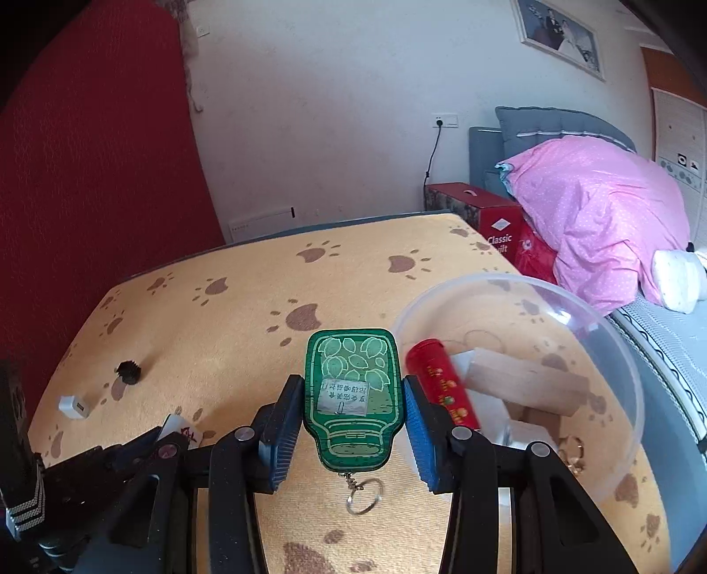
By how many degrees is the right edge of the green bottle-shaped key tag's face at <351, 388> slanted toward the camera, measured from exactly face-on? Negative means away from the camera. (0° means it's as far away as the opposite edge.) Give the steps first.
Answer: Normal (right, down, forward): [-0.04, -0.67, -0.74]
Result: 3
